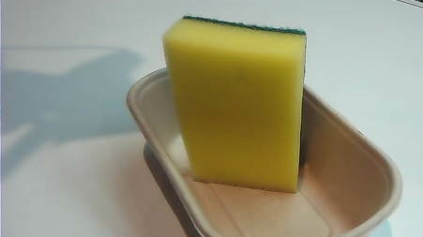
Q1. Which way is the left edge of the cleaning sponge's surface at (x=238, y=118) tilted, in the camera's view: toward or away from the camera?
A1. Away from the camera

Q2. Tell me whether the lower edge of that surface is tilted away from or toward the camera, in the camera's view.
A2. Away from the camera

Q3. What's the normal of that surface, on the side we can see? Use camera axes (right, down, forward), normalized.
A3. x=-0.26, y=0.63, z=-0.73

